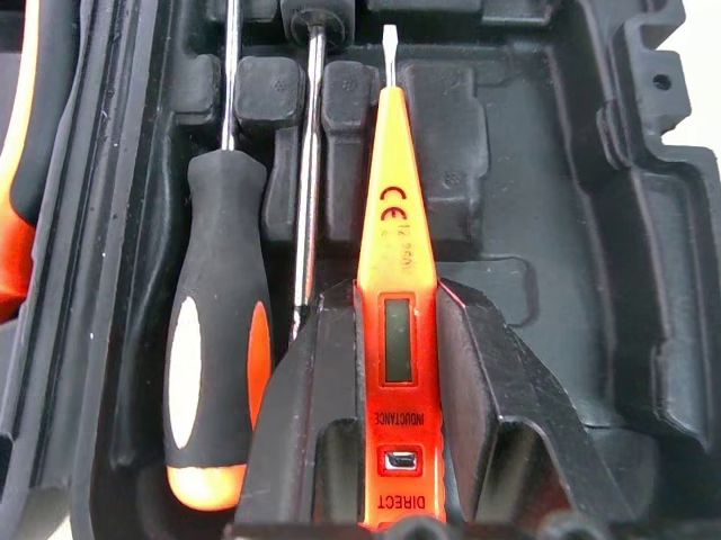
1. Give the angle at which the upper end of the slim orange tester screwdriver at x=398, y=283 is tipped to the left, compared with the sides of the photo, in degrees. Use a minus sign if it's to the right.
2
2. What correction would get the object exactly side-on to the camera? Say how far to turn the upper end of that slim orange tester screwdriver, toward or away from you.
turn it 18° toward me
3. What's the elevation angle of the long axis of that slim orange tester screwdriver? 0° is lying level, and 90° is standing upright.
2°
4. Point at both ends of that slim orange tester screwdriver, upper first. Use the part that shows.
x=391, y=46 and x=405, y=527
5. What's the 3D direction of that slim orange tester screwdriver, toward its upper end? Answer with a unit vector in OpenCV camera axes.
x=-0.01, y=-0.96, z=0.27
